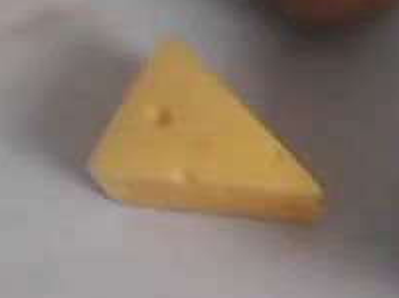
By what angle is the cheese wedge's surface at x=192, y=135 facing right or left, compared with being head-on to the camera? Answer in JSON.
{"direction": "left", "degrees": 6}
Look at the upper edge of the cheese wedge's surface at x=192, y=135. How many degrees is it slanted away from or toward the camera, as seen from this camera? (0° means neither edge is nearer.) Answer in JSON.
{"direction": "away", "degrees": 18}
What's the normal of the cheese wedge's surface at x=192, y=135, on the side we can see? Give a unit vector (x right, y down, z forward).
(-0.09, -0.29, -0.95)
